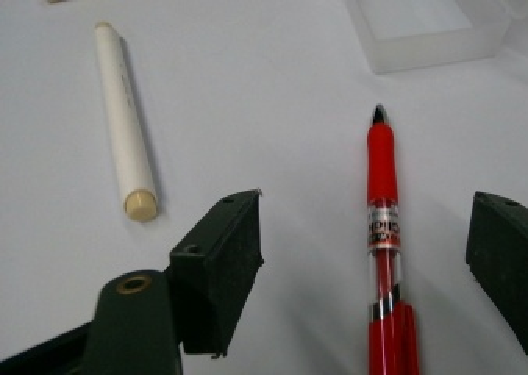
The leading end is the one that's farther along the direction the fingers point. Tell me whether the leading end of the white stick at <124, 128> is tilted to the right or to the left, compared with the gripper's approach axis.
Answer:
To the left
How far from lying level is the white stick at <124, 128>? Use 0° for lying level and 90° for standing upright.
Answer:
0 degrees
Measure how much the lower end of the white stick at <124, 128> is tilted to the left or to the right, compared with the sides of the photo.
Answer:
To the right by 12 degrees
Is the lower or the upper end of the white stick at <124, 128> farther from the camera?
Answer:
The upper end
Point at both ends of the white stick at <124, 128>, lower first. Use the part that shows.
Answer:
<144, 221> and <103, 22>
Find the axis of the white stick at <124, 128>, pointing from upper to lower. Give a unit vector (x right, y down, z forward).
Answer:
(0.34, 0.73, -0.59)
